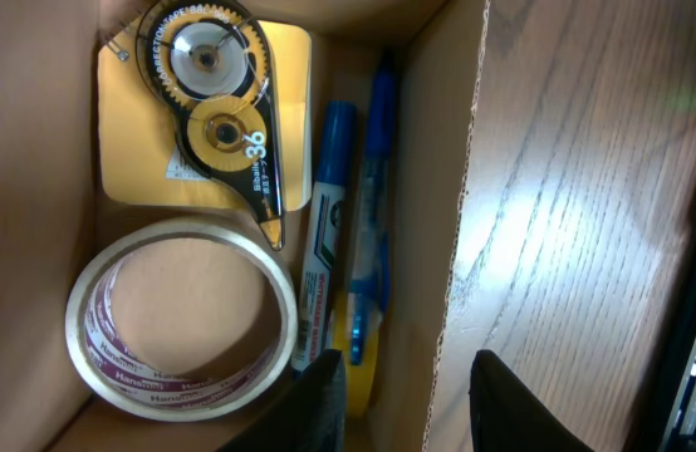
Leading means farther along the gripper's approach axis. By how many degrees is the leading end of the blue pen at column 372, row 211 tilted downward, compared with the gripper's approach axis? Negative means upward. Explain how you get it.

Ends: upper column 385, row 54; lower column 361, row 365
Axis, lower to upper (right, down, forward): (0.07, -1.00, -0.01)
Fingers: (0.13, -0.44, 0.89)
Result: -64

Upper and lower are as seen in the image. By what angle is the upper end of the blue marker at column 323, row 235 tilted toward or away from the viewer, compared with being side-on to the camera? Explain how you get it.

Ends: upper column 342, row 101; lower column 304, row 372
Axis, lower to upper (right, down, forward): (0.14, -0.99, -0.09)
Result: 8° toward.

